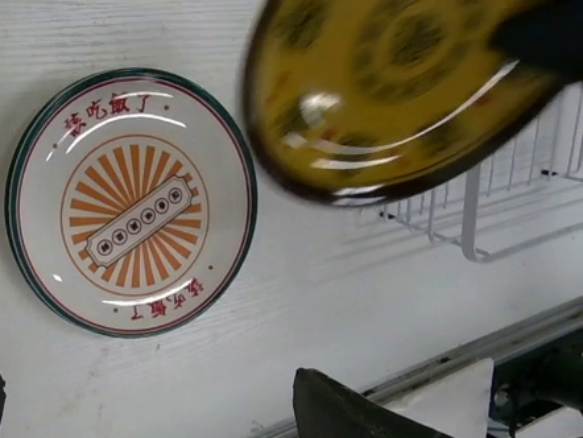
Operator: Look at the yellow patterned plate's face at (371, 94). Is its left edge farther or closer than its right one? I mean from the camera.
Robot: Closer.
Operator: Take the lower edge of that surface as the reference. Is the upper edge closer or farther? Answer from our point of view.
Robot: Closer.
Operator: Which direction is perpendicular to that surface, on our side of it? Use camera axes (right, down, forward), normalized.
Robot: (0.34, 0.54, -0.77)
